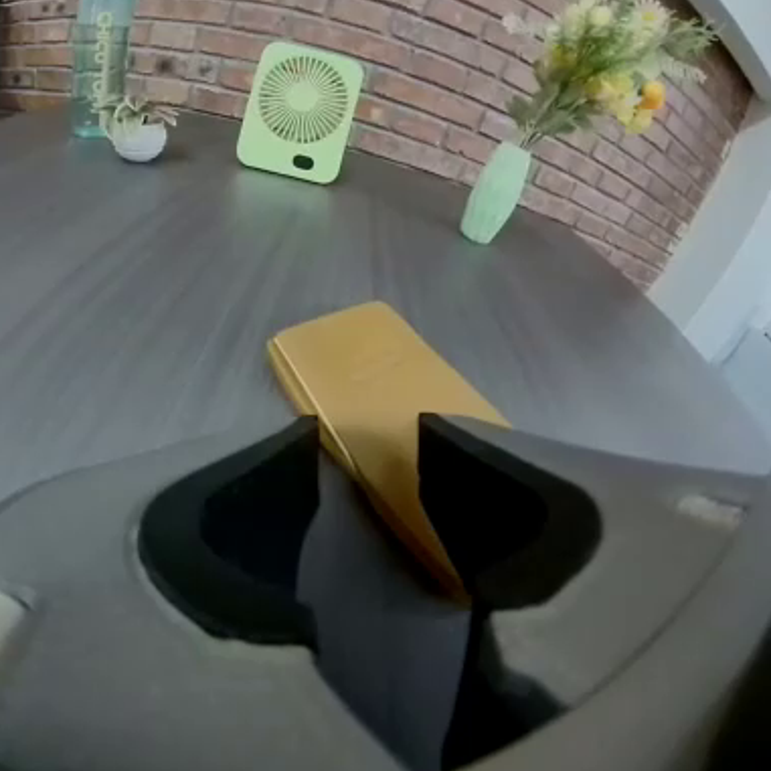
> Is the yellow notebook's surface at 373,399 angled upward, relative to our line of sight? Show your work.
Normal (right, down, forward): (0.31, -0.53, -0.79)
Result: Yes
